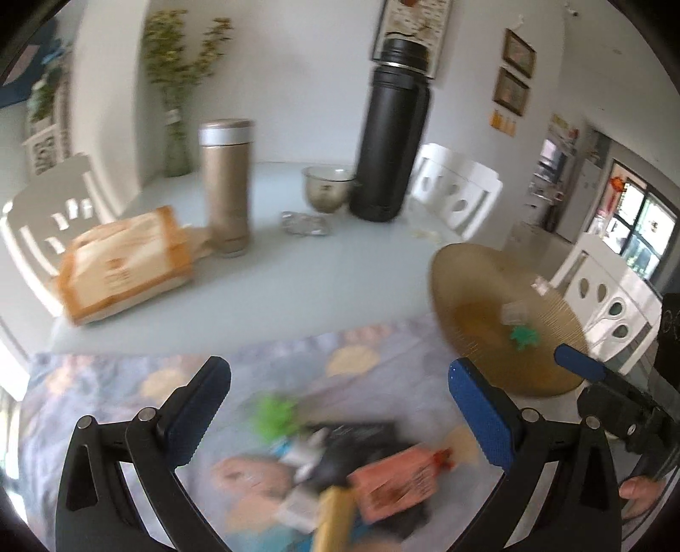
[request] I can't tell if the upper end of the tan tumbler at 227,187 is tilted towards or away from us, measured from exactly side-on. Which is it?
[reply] Towards us.
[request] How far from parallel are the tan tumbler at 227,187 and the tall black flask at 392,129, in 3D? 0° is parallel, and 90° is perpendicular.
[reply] 0°.
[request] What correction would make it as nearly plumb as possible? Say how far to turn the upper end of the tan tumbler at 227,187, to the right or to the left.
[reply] Turn it to the right by 1°.
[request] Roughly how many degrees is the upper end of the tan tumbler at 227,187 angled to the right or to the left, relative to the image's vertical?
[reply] To the left by 2°.
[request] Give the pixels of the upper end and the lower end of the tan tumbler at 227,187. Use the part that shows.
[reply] 227,119 and 232,256
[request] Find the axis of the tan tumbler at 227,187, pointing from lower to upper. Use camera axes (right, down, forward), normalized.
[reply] [0.14, -0.79, -0.60]
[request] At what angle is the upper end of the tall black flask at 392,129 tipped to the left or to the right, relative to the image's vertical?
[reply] To the right by 11°.
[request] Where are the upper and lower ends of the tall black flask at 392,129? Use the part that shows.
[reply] 408,40 and 372,221
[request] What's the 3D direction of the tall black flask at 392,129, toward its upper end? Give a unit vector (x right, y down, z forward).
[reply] [0.14, -0.79, -0.60]
